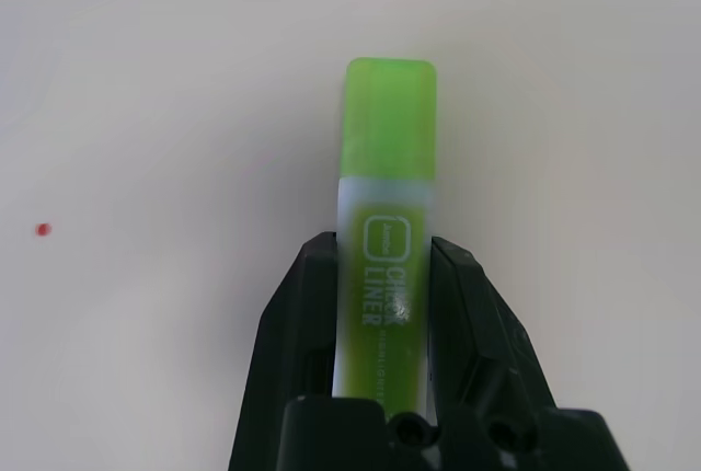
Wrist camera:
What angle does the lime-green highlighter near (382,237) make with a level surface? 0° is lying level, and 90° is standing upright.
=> 2°
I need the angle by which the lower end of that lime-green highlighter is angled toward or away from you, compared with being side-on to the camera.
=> toward by 3°
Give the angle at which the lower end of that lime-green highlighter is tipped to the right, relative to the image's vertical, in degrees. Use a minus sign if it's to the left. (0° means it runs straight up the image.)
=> -1
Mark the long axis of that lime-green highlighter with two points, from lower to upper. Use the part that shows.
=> (380,417) and (383,58)
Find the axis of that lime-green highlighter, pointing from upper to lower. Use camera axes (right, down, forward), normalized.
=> [-0.01, 1.00, -0.05]
